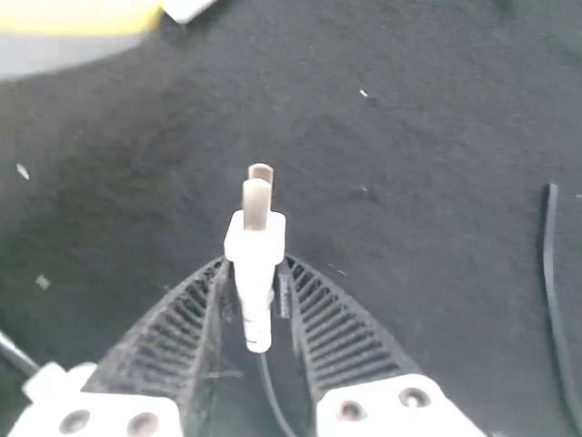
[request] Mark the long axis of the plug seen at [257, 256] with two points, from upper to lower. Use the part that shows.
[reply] [257, 164] and [256, 352]
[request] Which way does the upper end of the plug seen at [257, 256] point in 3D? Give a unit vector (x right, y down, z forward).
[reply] x=0.04, y=-0.88, z=-0.47
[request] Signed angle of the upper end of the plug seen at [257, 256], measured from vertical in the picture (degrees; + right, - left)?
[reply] 0
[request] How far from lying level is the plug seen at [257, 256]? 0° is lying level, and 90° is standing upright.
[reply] 37°
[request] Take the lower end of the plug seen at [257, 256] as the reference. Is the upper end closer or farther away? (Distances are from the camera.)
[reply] Closer
